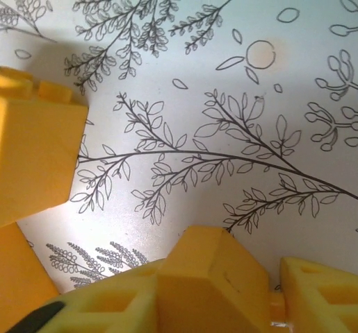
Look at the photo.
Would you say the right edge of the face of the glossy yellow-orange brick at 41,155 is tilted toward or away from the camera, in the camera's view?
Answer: Away from the camera
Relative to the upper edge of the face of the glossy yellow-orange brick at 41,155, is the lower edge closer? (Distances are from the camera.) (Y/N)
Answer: N
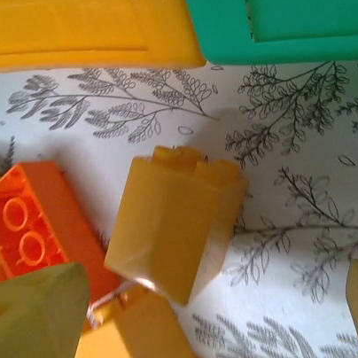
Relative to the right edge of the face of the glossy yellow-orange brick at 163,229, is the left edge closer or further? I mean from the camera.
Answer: Further
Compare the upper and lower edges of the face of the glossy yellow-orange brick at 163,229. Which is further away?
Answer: The lower edge
